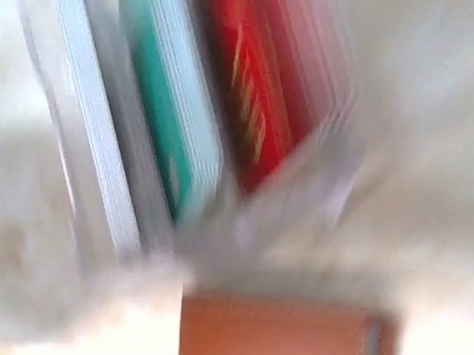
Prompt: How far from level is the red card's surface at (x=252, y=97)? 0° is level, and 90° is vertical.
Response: 26°

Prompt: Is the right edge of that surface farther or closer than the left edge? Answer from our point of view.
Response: Closer

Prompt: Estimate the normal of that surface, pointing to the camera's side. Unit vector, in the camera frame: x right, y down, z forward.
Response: (-0.76, 0.03, -0.65)

